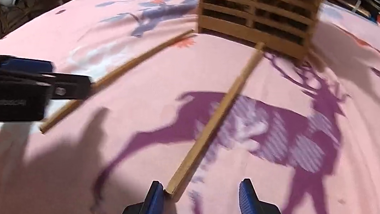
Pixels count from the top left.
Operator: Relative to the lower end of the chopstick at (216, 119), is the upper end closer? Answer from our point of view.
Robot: no
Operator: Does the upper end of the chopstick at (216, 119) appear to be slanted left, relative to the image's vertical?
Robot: no
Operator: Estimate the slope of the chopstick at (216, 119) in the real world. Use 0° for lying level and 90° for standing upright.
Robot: 1°
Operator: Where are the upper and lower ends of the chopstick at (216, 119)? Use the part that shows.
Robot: (264, 43) and (167, 195)
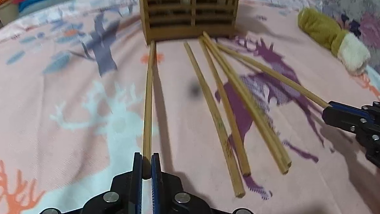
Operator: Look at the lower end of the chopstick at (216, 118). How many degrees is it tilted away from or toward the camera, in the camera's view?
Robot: toward by 41°
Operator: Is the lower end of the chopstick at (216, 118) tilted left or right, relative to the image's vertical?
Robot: right
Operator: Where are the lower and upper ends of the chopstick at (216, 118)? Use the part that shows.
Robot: (240, 197) and (185, 42)
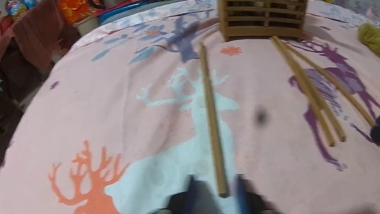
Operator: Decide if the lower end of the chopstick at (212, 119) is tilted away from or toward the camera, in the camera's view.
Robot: toward
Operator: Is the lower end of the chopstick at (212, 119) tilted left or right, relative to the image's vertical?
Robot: right
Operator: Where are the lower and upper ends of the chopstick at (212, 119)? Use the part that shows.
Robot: (224, 197) and (201, 42)
